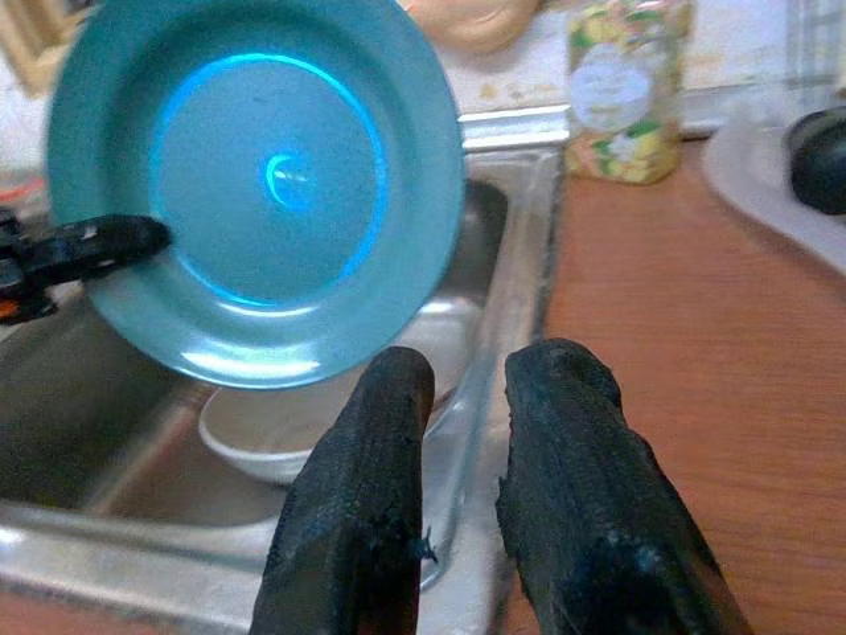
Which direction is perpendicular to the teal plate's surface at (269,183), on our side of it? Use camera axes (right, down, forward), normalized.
(-0.17, 0.22, -0.96)
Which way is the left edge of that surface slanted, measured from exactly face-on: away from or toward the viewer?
away
